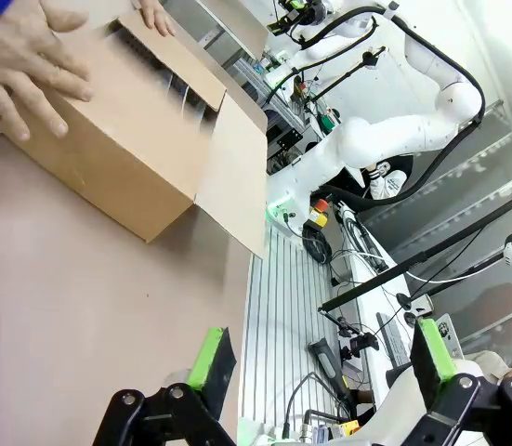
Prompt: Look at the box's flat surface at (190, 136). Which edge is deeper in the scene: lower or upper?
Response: upper

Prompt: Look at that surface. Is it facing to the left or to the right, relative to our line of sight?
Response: right

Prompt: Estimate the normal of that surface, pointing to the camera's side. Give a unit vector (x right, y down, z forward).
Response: x=0.76, y=-0.45, z=-0.47

